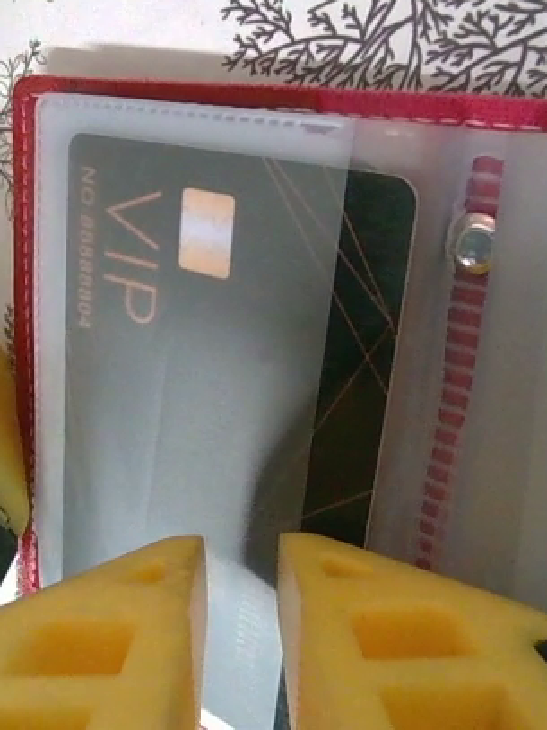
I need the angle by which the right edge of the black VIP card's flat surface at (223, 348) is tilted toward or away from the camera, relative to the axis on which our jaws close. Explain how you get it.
Normal (right, down, forward): [-0.54, 0.24, -0.81]
Line between the fingertips: [1.00, -0.02, 0.05]
Result: Toward by 36 deg
